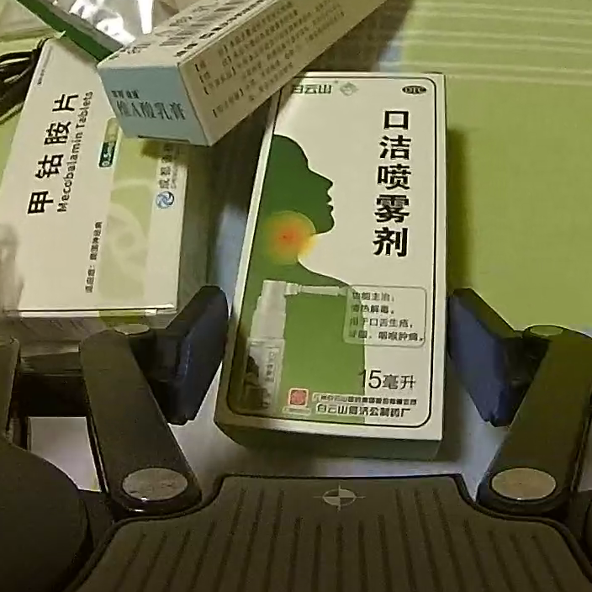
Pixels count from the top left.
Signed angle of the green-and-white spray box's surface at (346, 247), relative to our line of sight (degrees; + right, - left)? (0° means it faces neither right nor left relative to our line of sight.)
-5
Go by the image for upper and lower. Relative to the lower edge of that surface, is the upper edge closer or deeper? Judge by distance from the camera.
deeper
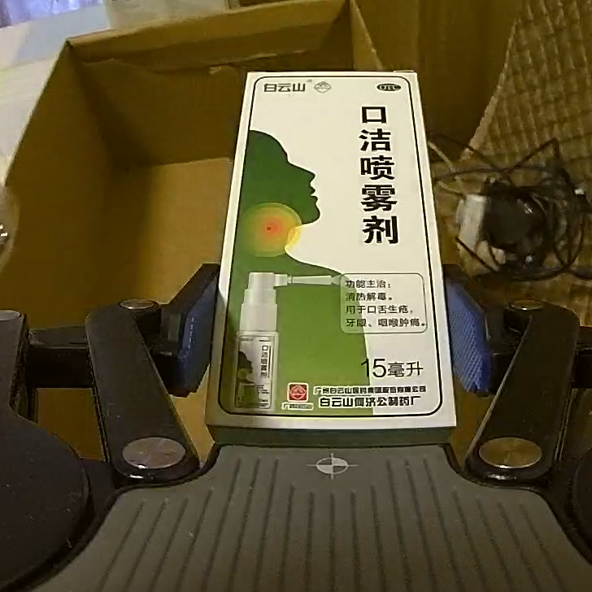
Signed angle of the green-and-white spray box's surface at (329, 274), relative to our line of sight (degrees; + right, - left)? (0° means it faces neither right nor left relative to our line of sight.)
-1
